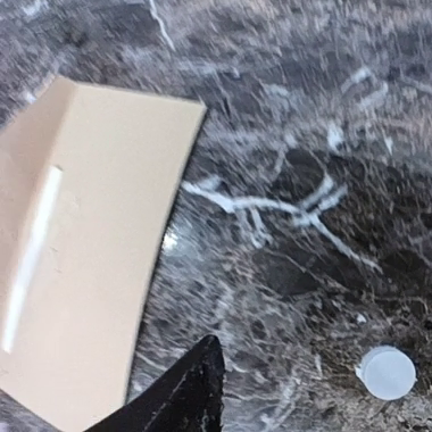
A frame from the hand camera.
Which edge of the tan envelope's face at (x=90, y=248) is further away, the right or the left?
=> left
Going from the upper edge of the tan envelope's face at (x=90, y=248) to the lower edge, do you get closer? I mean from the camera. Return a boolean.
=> true
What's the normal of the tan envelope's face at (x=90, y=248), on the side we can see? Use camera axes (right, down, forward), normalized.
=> x=-0.29, y=-0.23, z=-0.93
